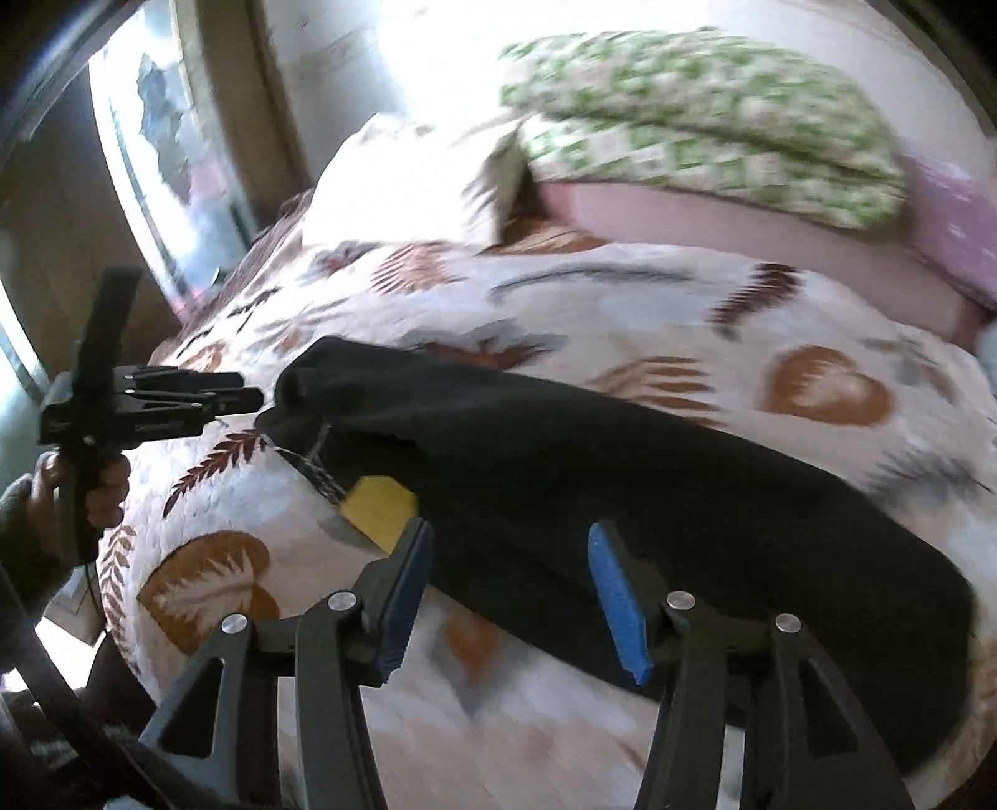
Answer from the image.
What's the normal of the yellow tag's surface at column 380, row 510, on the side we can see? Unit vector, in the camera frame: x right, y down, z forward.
(-0.21, -0.64, -0.74)
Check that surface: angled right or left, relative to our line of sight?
left
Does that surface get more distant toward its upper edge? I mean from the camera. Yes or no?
yes
